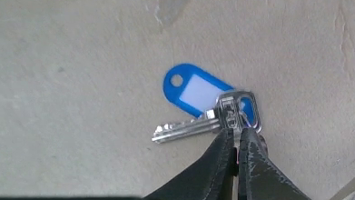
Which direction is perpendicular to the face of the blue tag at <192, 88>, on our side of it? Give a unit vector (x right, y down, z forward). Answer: [-0.06, -0.10, -0.99]
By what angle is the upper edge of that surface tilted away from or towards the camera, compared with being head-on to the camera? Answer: Away by 7 degrees
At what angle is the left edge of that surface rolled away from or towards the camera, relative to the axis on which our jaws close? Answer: Towards by 8 degrees
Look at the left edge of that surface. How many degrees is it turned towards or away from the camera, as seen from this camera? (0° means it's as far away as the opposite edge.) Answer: Away by 1 degree
